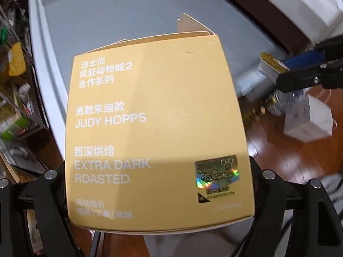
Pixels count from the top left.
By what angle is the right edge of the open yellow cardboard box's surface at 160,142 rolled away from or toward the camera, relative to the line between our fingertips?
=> Toward by 6 deg.
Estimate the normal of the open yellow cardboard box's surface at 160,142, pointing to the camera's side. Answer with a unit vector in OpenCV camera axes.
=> x=-0.02, y=-0.19, z=-0.98
